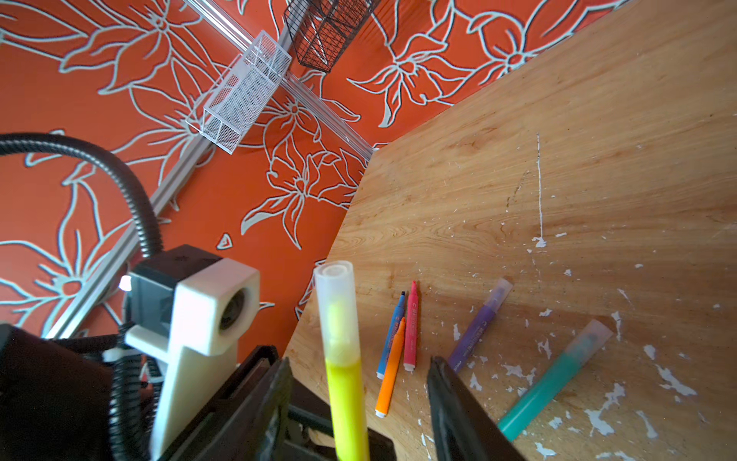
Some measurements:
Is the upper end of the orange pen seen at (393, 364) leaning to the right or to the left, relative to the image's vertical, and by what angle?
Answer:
To the right by 14 deg
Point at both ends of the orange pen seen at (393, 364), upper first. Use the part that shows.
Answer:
(404, 318) and (379, 417)
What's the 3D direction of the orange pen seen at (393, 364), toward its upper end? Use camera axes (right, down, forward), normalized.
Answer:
(0.32, -0.86, 0.40)
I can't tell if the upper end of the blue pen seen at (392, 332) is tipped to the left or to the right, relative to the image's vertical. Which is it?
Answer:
To the right
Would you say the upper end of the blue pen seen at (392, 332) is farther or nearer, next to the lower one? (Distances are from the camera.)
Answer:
Farther
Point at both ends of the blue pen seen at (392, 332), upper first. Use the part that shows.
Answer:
(405, 291) and (378, 378)
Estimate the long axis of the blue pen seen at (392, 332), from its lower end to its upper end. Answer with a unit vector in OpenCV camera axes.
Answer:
(0.37, -0.83, 0.43)
